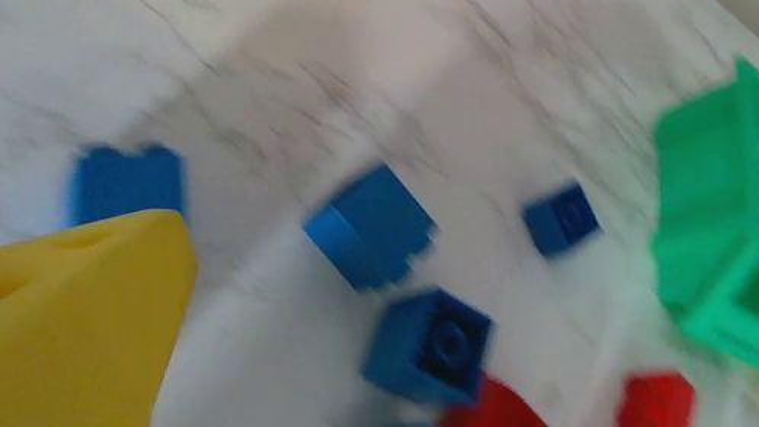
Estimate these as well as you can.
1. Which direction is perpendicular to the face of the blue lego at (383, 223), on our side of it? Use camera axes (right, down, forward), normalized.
(0.47, -0.23, -0.85)
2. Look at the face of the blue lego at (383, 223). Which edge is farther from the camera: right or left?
Right
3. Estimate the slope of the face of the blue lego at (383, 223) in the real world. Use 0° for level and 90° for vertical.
1°
